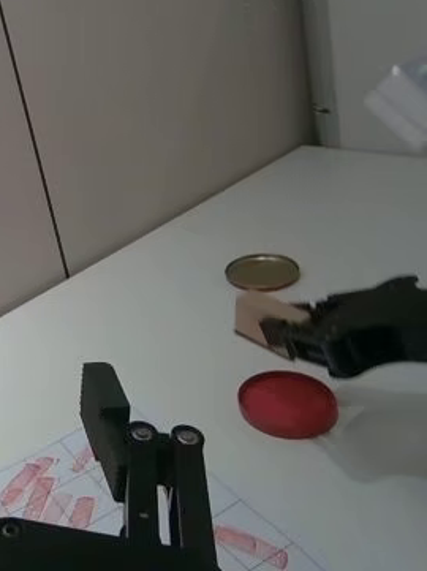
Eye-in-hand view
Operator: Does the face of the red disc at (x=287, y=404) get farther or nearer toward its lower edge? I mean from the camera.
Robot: Nearer.
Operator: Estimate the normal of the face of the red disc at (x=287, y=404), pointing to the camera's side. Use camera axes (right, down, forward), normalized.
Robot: x=-0.11, y=-0.83, z=-0.54
